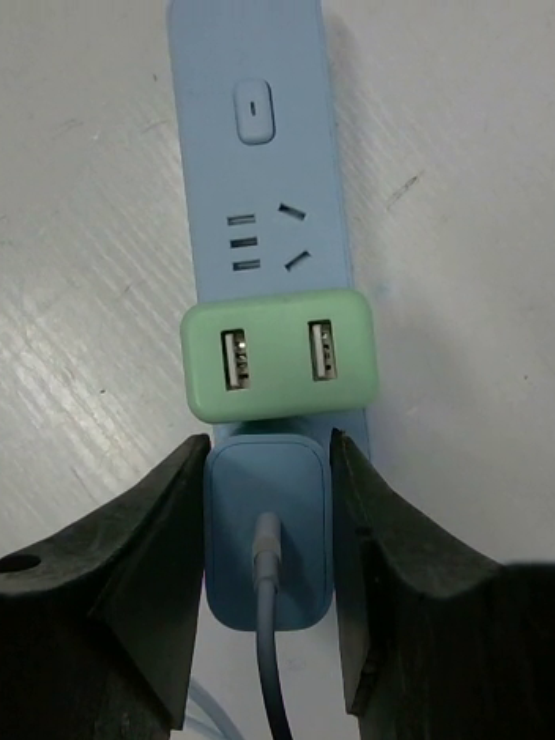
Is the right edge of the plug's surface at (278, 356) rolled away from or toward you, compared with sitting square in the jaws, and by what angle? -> 0°
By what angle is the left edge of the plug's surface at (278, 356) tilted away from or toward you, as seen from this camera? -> 2° away from me
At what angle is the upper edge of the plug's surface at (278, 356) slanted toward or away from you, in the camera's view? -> 2° away from me
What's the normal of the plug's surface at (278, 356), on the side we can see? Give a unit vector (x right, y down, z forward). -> [-0.03, -0.02, -1.00]
